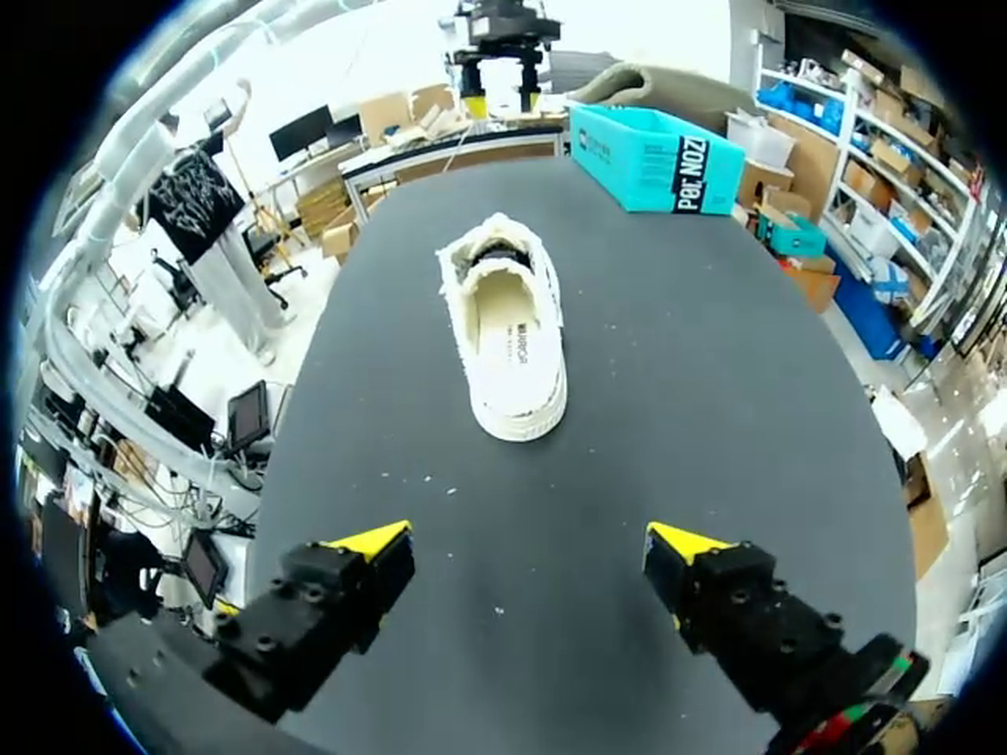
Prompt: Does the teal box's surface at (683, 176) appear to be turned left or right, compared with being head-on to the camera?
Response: Right.

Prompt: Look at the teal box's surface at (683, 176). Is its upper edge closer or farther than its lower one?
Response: Closer.

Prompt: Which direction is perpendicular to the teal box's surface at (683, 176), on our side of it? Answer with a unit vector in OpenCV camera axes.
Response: x=0.12, y=0.79, z=-0.60

